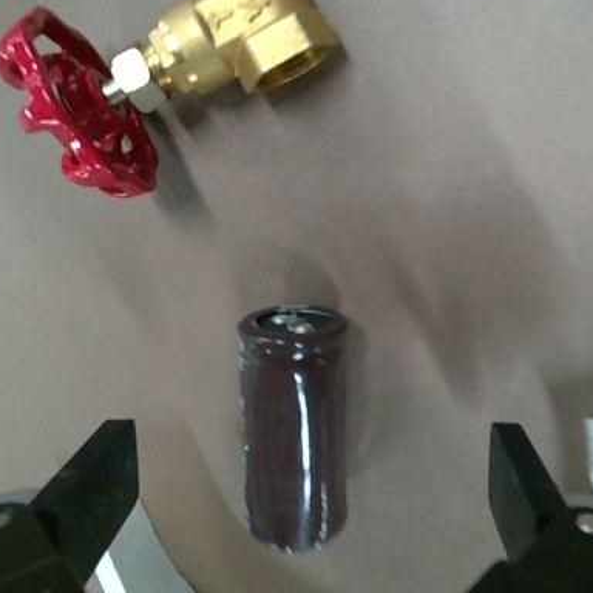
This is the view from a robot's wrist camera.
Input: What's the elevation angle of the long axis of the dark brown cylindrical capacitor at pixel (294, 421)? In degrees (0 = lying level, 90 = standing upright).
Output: 5 deg.
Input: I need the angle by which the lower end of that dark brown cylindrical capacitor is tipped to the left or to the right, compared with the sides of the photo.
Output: 1 deg to the right.
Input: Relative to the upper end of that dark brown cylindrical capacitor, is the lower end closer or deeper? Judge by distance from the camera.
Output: Deeper.
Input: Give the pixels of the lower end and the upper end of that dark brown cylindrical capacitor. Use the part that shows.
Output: (297, 550) and (293, 306)
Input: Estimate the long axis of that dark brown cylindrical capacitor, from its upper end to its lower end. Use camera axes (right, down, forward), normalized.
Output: [0.02, 0.98, 0.21]
